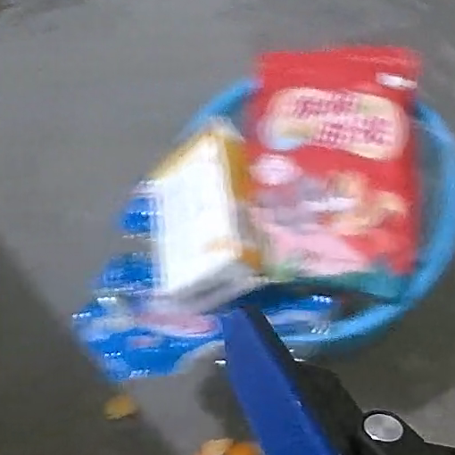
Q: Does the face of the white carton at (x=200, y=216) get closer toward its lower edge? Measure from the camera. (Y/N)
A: Y
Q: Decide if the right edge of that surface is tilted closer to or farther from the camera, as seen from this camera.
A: Closer
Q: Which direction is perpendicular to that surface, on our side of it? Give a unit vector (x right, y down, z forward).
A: [-0.56, -0.42, -0.71]
